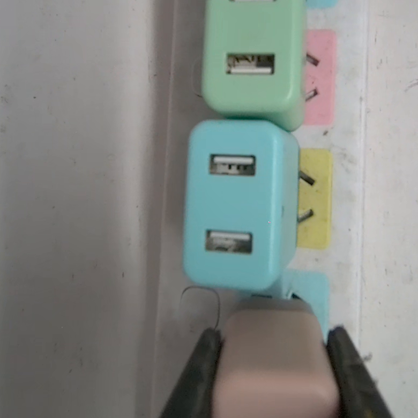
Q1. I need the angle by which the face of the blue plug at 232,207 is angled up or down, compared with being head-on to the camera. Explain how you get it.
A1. Normal (right, down, forward): (-0.33, 0.08, -0.94)
Result: down by 5 degrees

